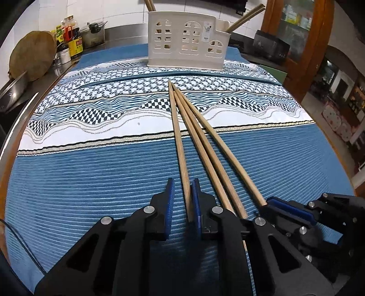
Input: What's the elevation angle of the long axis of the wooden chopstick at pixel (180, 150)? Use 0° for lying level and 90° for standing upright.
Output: 0 degrees
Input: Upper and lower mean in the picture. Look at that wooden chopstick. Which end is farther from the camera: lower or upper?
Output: upper
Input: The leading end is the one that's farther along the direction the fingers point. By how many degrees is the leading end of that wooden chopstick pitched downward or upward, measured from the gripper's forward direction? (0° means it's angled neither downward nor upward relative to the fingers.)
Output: up by 39 degrees
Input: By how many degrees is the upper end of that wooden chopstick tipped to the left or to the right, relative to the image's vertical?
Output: left by 9 degrees
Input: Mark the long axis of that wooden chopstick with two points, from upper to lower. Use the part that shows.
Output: (169, 79) and (191, 221)
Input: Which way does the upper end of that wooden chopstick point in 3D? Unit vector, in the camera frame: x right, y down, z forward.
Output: [-0.14, -0.80, 0.58]
